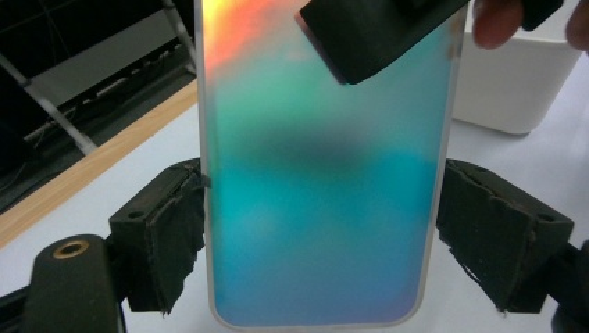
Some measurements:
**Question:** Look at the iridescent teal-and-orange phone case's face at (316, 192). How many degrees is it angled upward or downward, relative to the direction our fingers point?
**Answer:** 1° up

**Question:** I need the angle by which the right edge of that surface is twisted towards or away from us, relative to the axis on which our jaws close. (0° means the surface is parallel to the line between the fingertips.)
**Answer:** 2° away

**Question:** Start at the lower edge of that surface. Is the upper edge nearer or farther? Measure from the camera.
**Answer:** Nearer

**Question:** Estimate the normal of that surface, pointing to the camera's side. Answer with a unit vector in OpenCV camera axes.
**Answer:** x=0.04, y=0.29, z=-0.96

